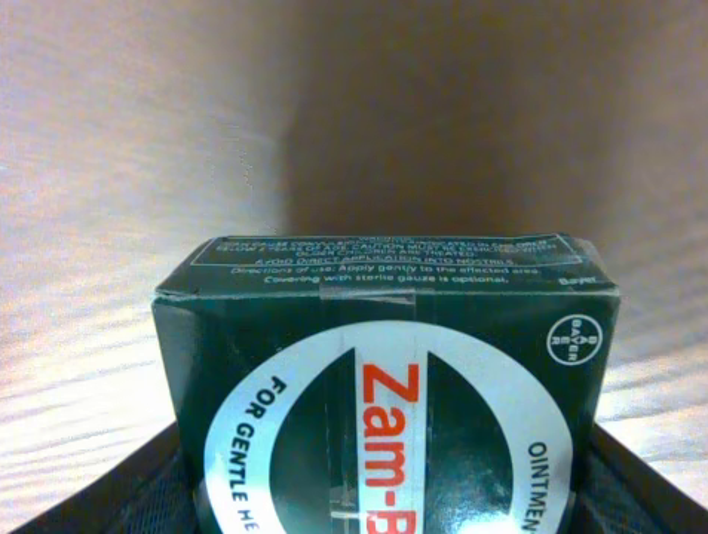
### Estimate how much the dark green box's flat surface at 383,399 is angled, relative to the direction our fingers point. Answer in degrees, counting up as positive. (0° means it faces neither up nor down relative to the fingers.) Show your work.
Normal (right, down, forward): (-0.06, 0.34, -0.94)
Fingers: (0.07, -0.42, 0.91)
Result: 5

